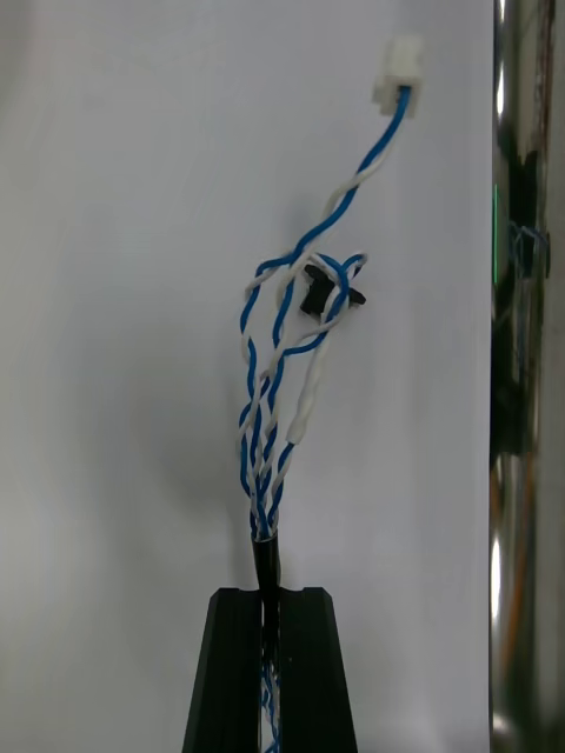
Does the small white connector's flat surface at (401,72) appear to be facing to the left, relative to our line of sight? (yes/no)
no
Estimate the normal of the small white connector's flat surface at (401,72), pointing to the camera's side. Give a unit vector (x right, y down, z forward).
[0.09, 0.28, -0.95]
